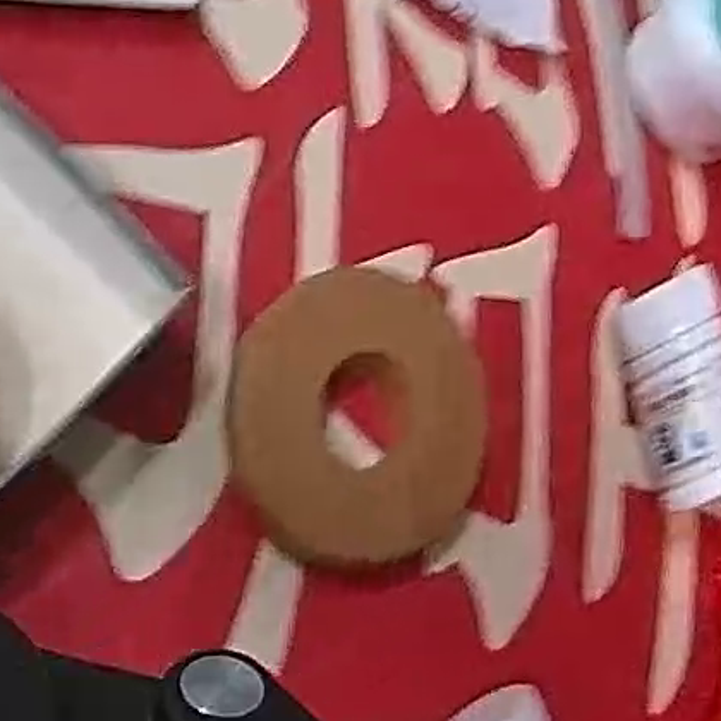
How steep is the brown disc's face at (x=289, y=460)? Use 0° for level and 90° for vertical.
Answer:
1°.
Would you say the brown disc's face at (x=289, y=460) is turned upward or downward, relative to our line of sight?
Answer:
Up.
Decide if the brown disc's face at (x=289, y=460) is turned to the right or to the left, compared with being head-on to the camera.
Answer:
Right.
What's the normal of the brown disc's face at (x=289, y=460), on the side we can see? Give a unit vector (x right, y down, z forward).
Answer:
x=0.43, y=-0.24, z=-0.87
